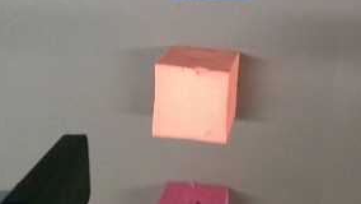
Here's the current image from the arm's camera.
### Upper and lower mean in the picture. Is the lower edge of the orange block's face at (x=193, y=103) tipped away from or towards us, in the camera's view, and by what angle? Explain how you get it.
Normal (right, down, forward): x=-0.19, y=0.36, z=-0.91
Result: 22 degrees away

